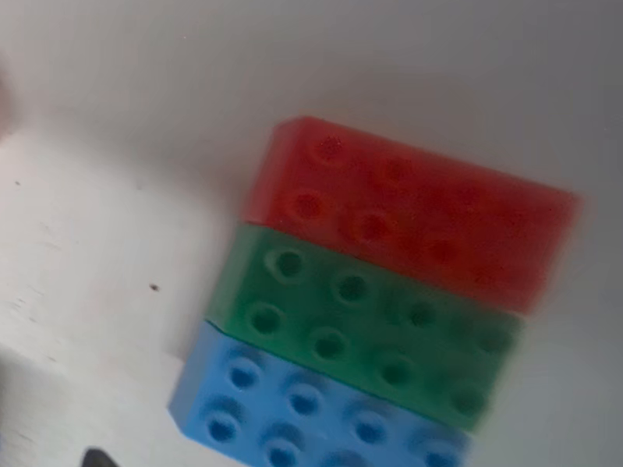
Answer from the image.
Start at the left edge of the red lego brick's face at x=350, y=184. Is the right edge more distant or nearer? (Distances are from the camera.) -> more distant
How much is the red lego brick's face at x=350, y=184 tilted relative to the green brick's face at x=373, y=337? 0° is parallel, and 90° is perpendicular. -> 3°
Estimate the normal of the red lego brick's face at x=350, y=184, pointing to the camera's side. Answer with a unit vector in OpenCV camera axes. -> x=0.36, y=0.08, z=-0.93
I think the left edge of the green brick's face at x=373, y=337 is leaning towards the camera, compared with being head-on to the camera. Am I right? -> yes
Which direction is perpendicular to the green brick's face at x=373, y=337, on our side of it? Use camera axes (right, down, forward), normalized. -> x=0.39, y=0.04, z=-0.92
